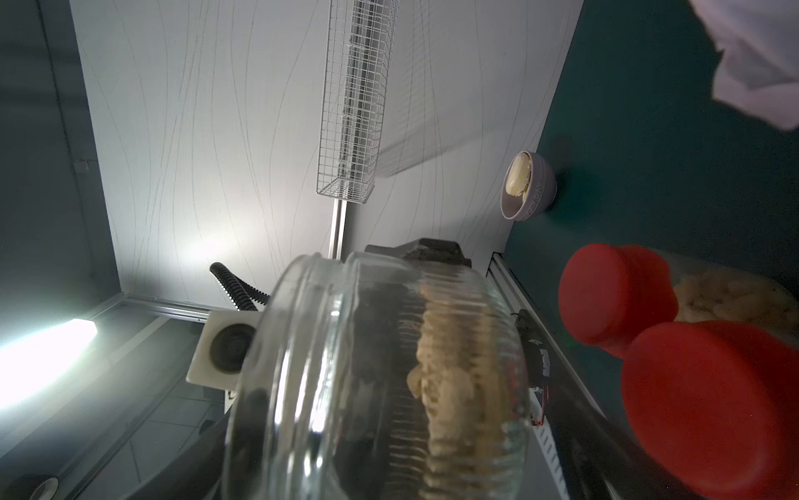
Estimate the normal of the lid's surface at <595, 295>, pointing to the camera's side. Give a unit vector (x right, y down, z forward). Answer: [-0.98, -0.19, -0.11]
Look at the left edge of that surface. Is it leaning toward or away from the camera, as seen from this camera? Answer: Away from the camera.
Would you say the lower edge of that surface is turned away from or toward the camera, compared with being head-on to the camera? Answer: Toward the camera.
